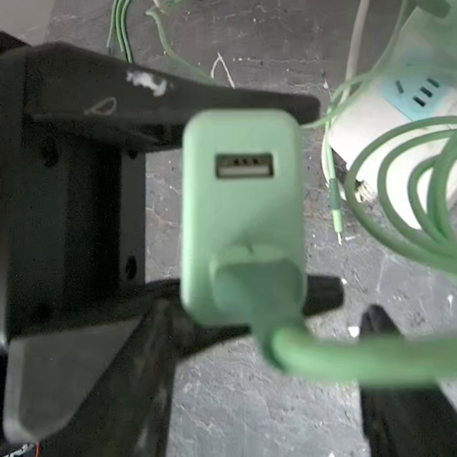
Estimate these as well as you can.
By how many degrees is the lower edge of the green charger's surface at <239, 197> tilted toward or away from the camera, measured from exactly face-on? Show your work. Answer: Normal (right, down, forward): (0.00, 0.12, -0.99)
Result: 3° away from the camera
